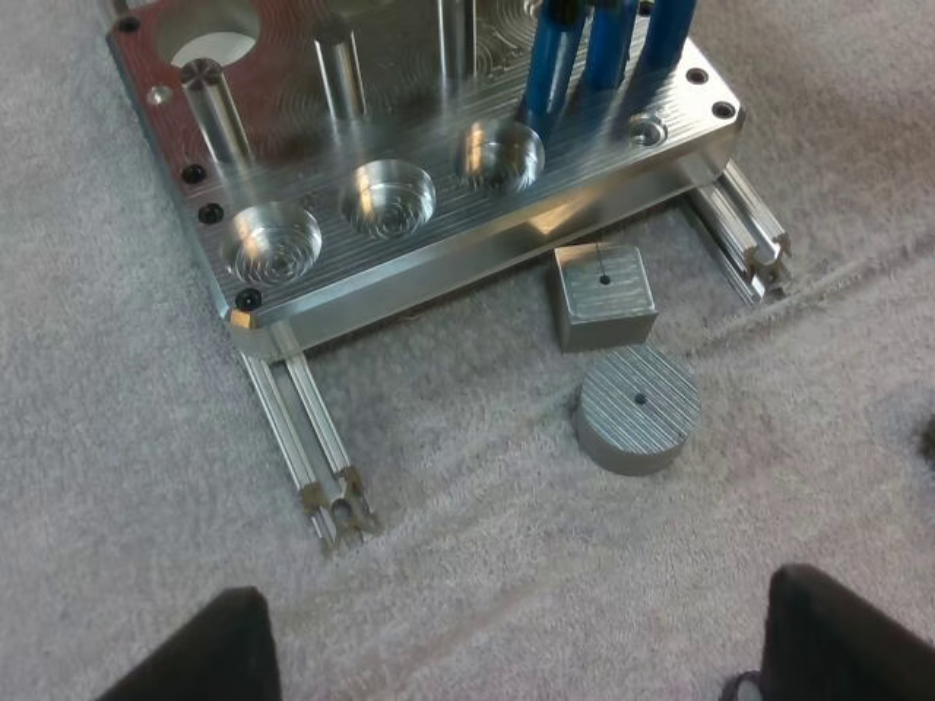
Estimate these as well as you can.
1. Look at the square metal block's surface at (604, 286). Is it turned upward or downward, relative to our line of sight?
up
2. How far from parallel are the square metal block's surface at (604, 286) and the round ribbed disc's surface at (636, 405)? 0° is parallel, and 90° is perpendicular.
2°
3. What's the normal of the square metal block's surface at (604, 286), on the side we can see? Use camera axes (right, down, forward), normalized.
[-0.02, -0.44, -0.90]
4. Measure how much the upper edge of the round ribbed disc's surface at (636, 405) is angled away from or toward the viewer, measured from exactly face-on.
away by 22°
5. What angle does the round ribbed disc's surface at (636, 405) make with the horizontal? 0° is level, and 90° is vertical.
2°
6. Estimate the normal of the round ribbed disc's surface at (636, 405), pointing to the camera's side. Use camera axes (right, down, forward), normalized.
[-0.01, -0.42, -0.91]
